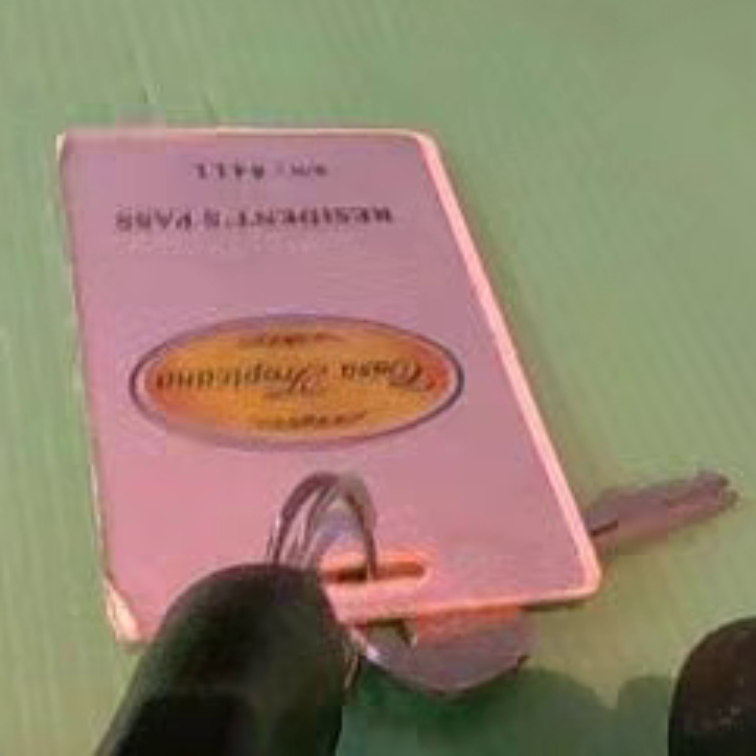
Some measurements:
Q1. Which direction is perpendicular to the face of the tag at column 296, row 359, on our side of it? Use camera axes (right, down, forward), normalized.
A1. x=0.14, y=-0.70, z=-0.70

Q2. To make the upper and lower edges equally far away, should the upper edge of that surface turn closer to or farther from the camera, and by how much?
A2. turn it 46 degrees closer to the camera

